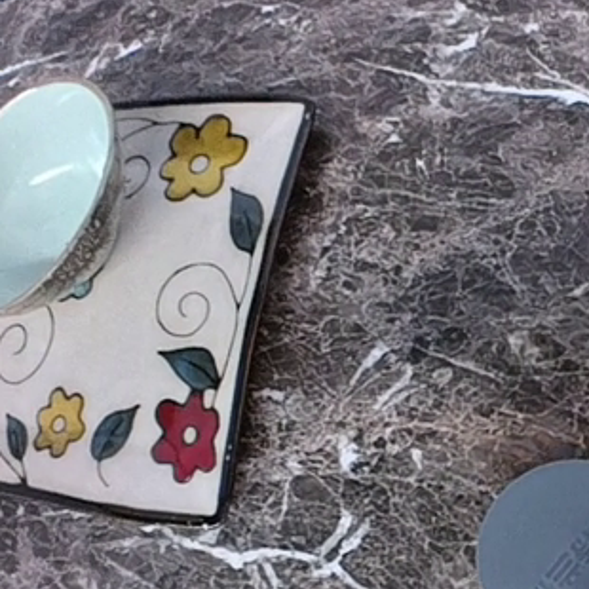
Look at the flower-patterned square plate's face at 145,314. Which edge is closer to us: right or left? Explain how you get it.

Normal (right, down, forward): (-0.35, -0.35, -0.87)
Result: The right edge

